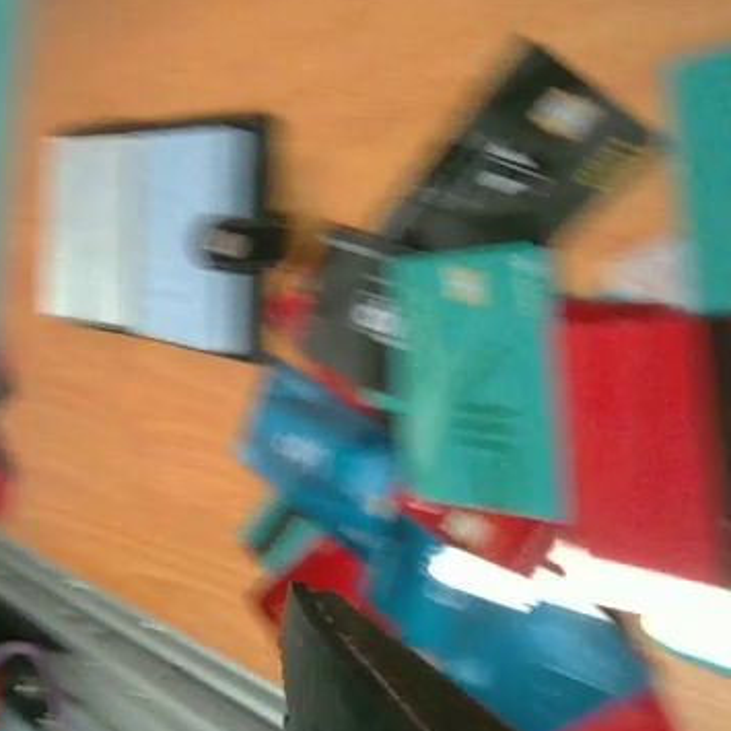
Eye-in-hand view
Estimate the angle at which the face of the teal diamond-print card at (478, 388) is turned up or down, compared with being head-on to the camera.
down by 9 deg

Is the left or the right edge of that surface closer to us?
the right edge

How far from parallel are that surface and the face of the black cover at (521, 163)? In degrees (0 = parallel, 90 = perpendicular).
1 deg

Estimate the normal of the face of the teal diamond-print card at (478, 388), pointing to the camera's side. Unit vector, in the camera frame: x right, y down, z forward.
[-0.60, 0.12, -0.80]

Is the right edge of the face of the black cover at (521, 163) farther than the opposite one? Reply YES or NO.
NO

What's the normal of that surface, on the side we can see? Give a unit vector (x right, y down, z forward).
[-0.59, 0.13, -0.80]

